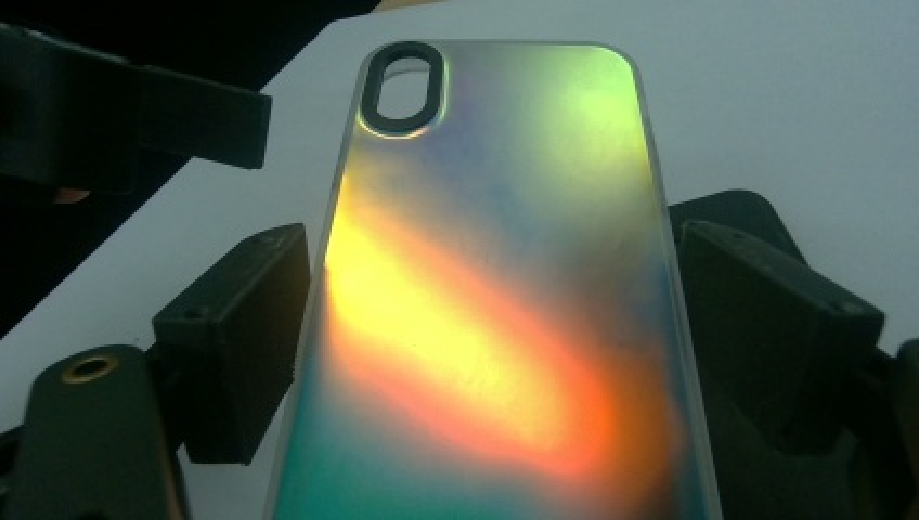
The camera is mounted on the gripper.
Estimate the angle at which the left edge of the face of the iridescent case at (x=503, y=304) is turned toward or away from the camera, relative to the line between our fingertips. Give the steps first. Normal (right, down, forward): (-0.03, -0.43, -0.90)
Line between the fingertips: (1.00, 0.01, 0.01)
Result: Away by 2 deg
